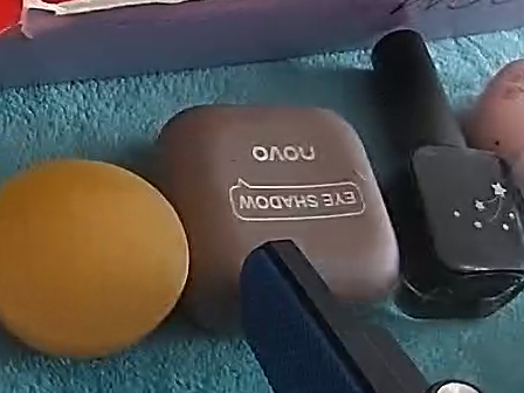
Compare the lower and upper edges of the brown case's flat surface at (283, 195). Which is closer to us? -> The lower edge.
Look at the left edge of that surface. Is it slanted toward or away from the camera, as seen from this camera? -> Toward.
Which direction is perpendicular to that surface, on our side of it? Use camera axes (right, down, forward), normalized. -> (0.37, -0.53, -0.77)
